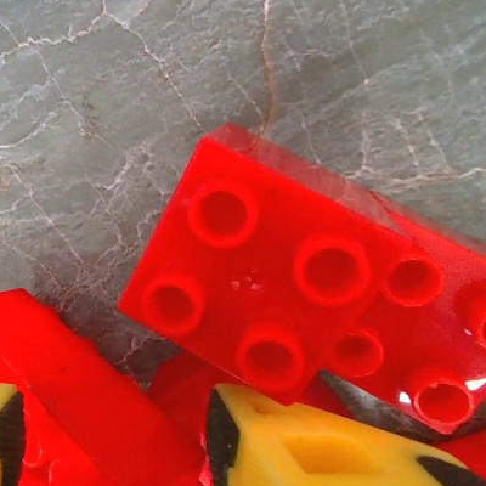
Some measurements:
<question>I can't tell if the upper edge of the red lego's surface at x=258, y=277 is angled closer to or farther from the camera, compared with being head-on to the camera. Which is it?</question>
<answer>closer to the camera</answer>
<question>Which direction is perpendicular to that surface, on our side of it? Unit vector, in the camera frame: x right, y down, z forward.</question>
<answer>(-0.01, 0.29, -0.96)</answer>
